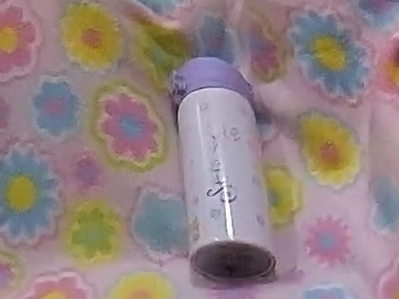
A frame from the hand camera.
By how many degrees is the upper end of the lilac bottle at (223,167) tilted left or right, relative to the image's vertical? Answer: left by 9 degrees
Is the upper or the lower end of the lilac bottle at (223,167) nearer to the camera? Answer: lower
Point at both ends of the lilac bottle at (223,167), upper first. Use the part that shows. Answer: (203,58) and (237,278)
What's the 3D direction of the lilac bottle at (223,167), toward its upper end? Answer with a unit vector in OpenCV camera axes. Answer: [-0.07, -0.79, 0.61]
